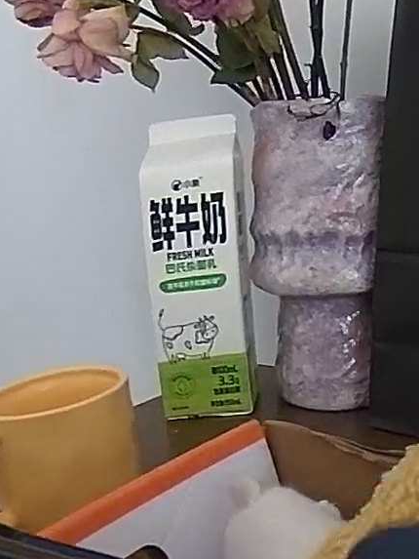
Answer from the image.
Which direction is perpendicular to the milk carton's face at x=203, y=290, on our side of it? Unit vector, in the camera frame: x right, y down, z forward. [-0.15, 0.14, -0.98]
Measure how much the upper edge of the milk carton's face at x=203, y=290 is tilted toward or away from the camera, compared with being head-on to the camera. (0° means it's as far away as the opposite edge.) Toward by 9°
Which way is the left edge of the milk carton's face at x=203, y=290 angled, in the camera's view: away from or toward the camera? Away
